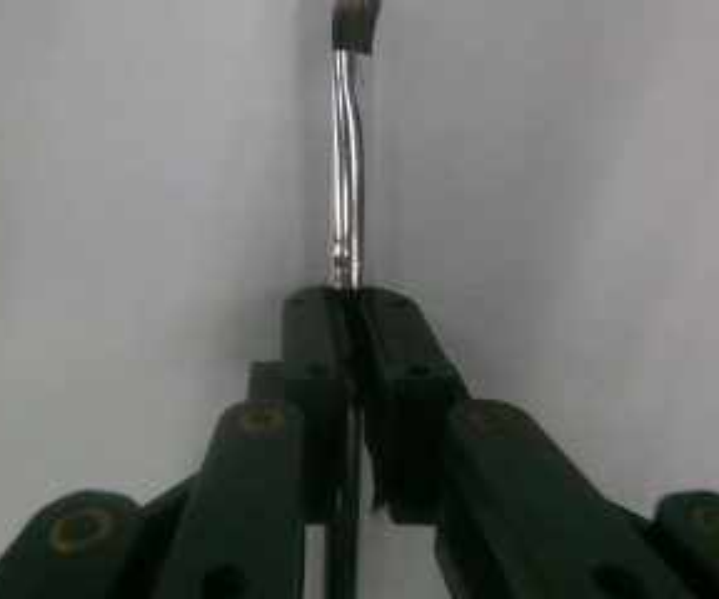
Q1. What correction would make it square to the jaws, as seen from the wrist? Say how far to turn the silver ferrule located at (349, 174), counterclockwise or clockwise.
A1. turn it 1° counterclockwise

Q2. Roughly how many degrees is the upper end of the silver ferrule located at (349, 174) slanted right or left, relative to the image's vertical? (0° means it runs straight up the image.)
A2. 2° right

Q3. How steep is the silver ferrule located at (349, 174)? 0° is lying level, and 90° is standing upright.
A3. 0°

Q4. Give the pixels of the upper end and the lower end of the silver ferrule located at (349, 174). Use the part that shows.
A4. (352, 50) and (345, 288)

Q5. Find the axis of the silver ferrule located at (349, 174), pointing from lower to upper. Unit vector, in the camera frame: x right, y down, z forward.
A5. [0.03, -0.98, -0.21]

